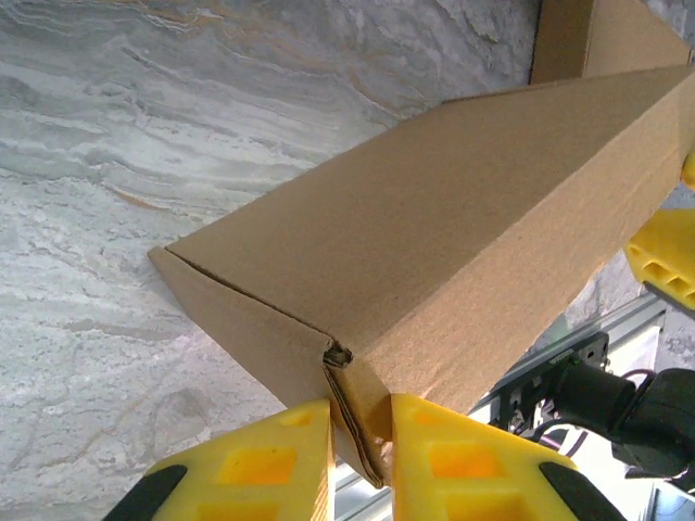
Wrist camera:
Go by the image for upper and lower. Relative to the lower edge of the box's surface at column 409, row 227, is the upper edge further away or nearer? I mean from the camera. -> further away
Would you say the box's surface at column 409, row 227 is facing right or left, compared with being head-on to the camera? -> left
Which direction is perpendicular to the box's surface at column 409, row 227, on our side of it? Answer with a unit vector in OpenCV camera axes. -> (-0.30, -0.85, -0.44)
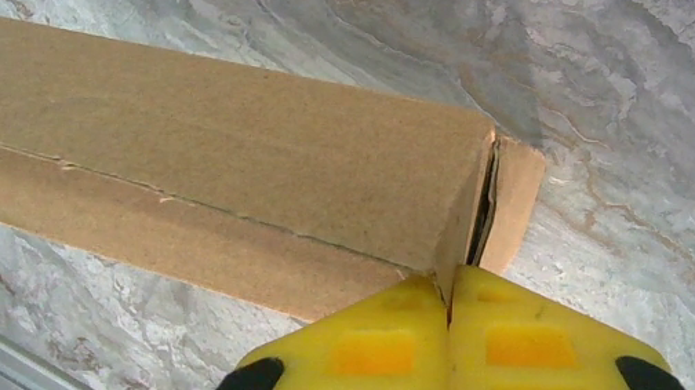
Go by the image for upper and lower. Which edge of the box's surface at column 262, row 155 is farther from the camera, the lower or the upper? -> upper
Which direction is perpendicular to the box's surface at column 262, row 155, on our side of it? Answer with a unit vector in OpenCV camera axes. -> (-0.12, -0.68, -0.72)
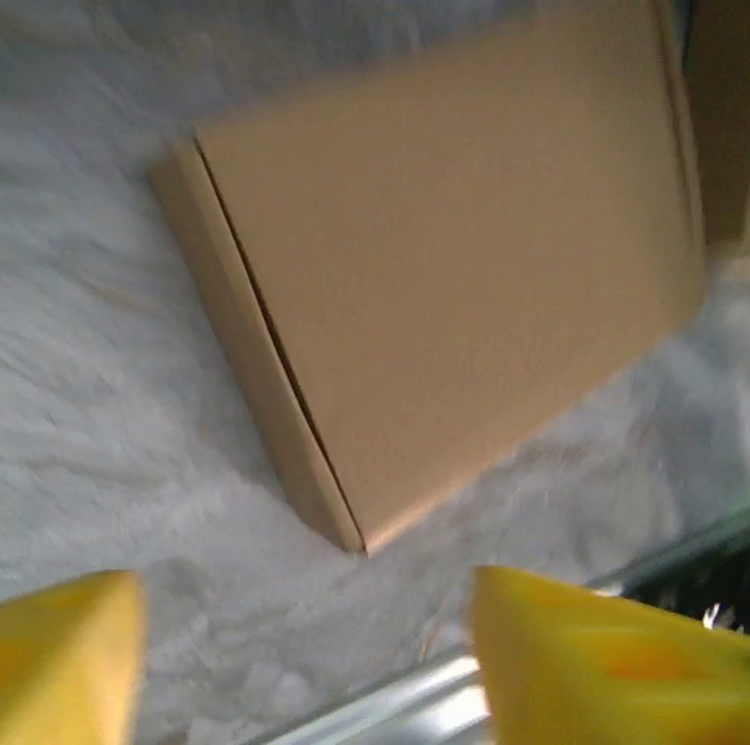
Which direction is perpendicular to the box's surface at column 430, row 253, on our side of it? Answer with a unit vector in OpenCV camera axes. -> (0.55, 0.14, -0.82)
